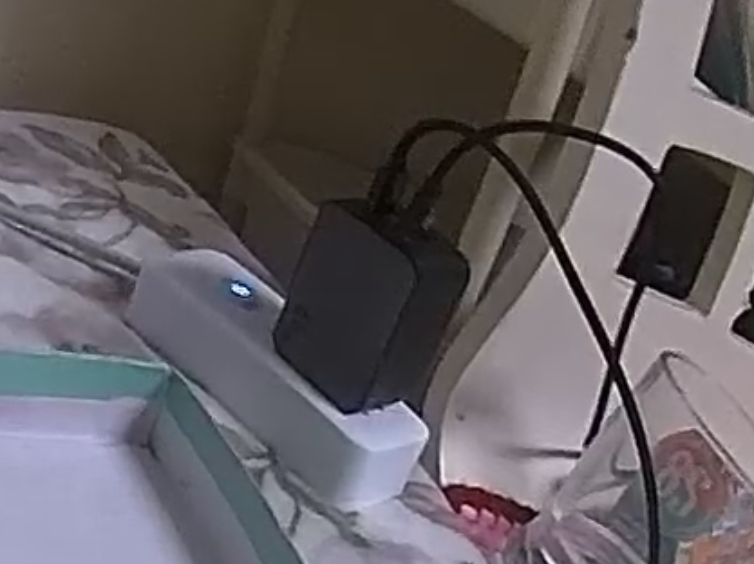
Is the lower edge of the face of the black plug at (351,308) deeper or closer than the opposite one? Deeper
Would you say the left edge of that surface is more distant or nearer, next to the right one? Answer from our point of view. More distant
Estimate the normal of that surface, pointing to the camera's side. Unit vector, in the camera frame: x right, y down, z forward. [-0.51, 0.11, -0.85]
